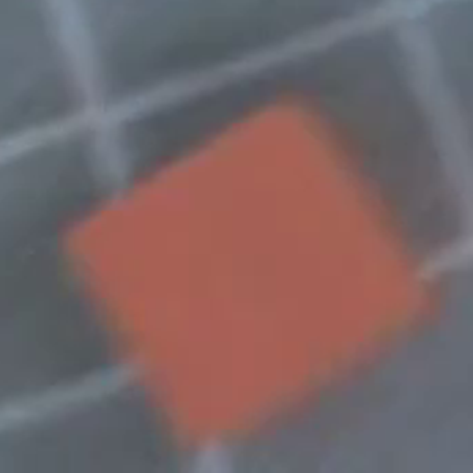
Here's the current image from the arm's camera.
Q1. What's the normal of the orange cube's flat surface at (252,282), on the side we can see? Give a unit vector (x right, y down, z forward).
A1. [-0.19, -0.04, -0.98]

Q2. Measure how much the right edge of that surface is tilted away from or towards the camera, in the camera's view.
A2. towards by 11°

